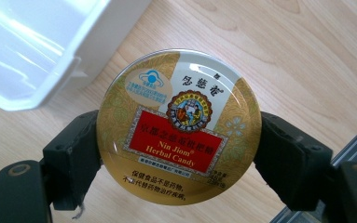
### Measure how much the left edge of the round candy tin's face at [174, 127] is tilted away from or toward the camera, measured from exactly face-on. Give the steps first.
Normal (right, down, forward): x=0.12, y=0.25, z=-0.96
Result: 6° toward the camera

